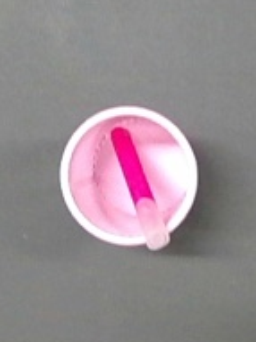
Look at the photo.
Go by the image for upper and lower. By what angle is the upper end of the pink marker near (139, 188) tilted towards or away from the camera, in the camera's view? away from the camera by 25°
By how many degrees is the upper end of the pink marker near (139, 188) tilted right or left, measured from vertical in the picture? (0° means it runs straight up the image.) left by 19°
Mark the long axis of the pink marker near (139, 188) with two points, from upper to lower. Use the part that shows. (117, 126) and (160, 248)
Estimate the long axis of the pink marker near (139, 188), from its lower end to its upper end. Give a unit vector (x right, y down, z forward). x=-0.29, y=-0.84, z=0.45
